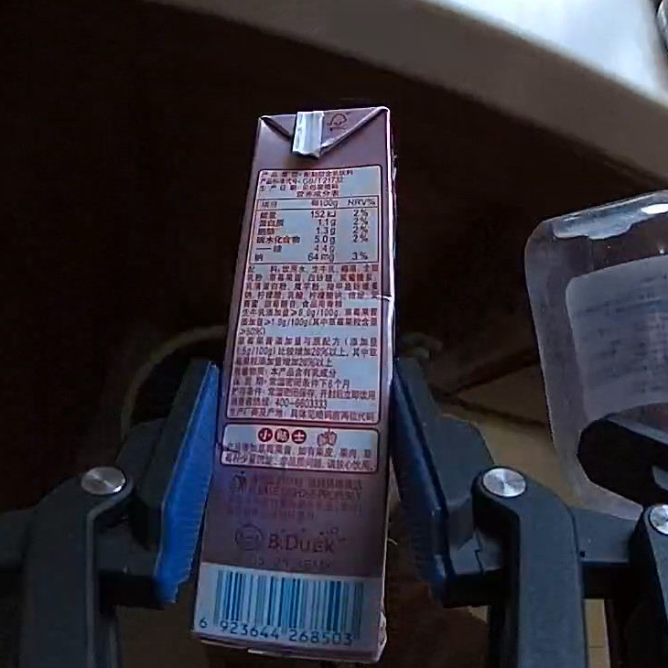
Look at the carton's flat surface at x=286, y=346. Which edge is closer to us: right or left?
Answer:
right
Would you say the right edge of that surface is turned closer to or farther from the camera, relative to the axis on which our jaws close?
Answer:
closer
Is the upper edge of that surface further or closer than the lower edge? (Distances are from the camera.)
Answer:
further
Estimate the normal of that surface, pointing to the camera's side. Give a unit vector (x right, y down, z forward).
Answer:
[-0.07, -0.34, -0.94]
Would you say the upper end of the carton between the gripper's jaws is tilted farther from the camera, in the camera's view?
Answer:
yes
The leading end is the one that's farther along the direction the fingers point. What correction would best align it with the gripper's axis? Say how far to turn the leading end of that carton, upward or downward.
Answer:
turn it 45 degrees down
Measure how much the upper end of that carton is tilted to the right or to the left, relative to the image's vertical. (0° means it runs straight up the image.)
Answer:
5 degrees right
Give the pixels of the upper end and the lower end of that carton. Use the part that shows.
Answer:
x=330, y=103 and x=280, y=656
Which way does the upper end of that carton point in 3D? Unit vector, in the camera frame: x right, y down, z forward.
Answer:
[0.06, -0.94, 0.34]
